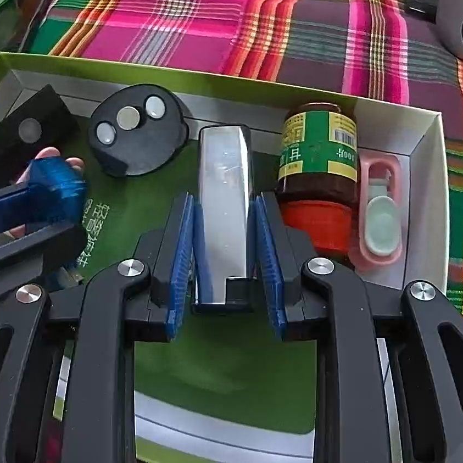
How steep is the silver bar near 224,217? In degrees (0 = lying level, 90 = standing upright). 3°.
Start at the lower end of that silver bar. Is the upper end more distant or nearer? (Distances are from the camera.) More distant.
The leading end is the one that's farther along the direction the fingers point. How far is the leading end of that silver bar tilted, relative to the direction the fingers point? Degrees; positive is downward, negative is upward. -36
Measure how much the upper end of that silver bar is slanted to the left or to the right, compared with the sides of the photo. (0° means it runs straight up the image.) Left by 1°.
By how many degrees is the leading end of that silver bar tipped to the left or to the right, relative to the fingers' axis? Left by 1°.
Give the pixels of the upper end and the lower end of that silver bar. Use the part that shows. 222,125 and 225,309
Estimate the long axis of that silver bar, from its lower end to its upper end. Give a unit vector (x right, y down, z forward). x=-0.02, y=-0.94, z=0.33
